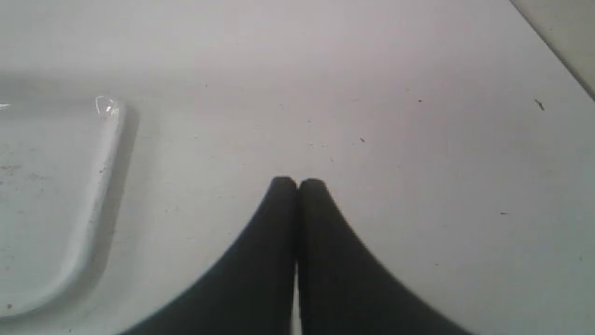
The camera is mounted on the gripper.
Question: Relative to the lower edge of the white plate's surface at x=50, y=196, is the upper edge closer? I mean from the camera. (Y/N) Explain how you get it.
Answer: Normal (right, down, forward): [0.01, -0.70, -0.72]
Result: N

